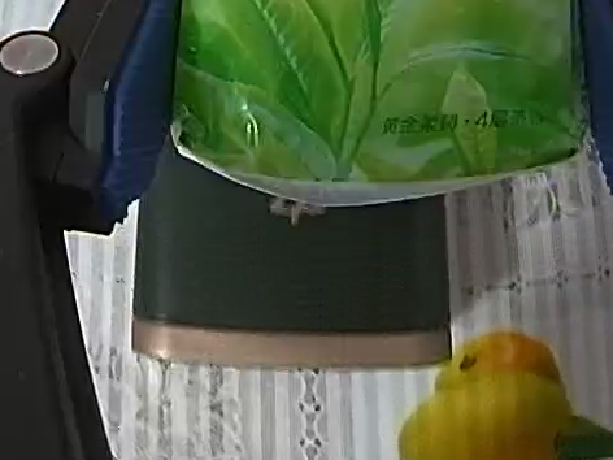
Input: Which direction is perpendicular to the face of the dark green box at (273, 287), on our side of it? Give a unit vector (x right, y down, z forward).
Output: (0.02, -0.04, -1.00)
